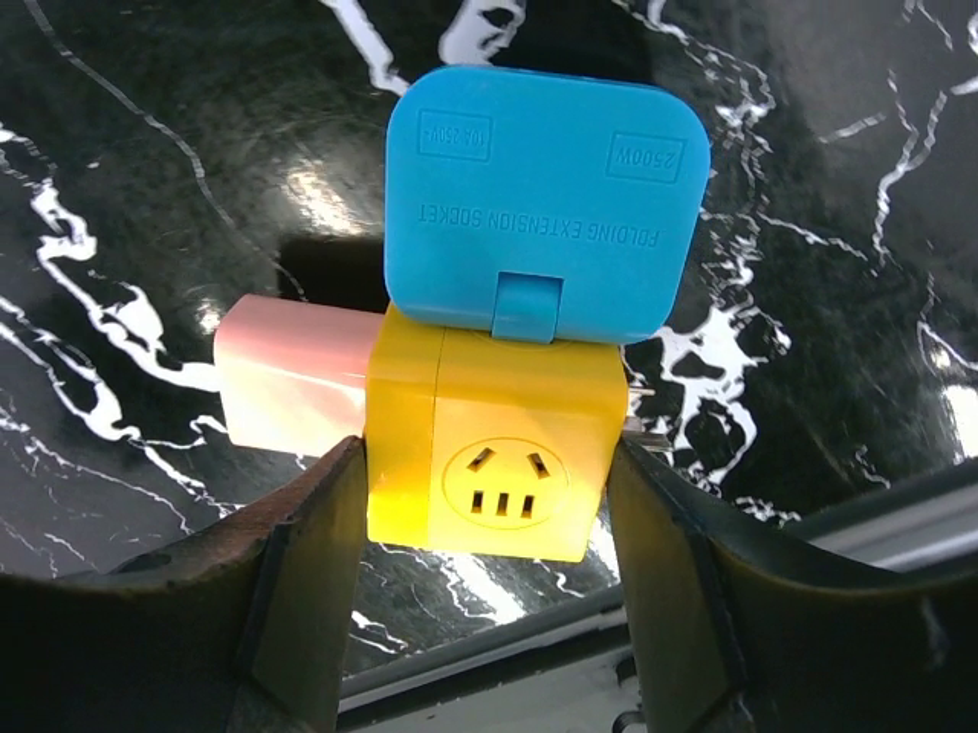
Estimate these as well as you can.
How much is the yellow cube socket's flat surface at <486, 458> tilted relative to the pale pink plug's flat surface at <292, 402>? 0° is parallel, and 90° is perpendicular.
7°
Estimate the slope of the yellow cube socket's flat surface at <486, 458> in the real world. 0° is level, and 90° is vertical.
6°
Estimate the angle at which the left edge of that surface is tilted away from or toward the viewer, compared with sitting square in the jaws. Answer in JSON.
{"direction": "away", "degrees": 4}
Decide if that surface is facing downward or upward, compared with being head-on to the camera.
down
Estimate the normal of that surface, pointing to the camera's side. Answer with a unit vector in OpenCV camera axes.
x=-0.08, y=0.48, z=-0.88
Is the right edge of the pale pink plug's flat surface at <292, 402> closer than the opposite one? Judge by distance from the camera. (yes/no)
yes
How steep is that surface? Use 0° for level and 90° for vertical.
7°
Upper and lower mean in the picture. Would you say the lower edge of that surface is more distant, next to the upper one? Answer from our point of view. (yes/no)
yes
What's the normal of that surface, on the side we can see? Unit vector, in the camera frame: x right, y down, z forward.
x=-0.15, y=0.55, z=-0.82
